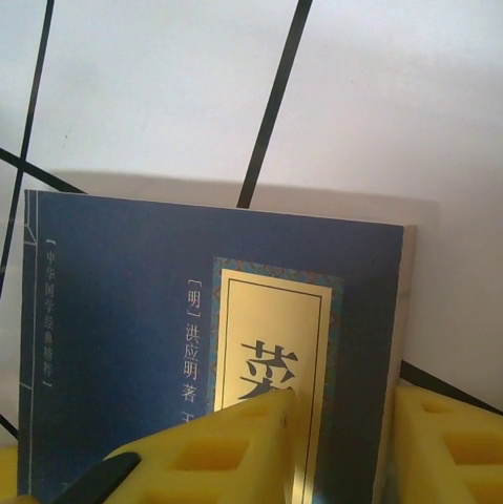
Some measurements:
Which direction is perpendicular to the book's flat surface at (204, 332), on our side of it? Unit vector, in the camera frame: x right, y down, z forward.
x=-0.60, y=0.05, z=-0.80

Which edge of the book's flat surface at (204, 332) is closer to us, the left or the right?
The right edge.

